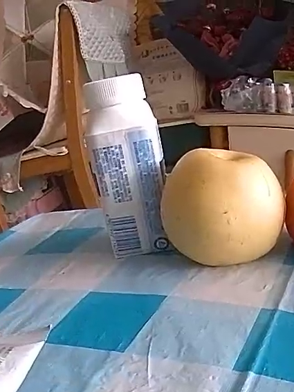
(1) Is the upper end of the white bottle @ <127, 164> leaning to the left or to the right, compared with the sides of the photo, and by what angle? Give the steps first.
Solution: Ends: upper <116, 75>; lower <138, 254>
Result: 7 degrees to the left.
